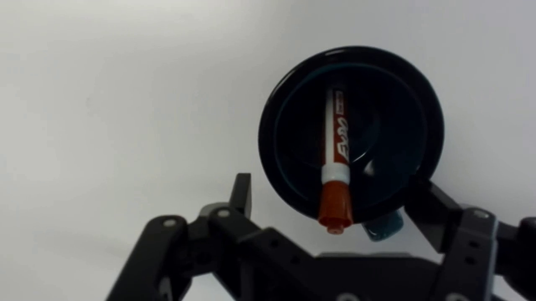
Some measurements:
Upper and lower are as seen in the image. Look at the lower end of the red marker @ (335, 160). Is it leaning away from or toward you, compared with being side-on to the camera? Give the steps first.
Ends: lower (334, 234); upper (337, 87)
Axis, upper to lower (right, down, forward): x=-0.13, y=0.84, z=-0.53
Result: Toward.
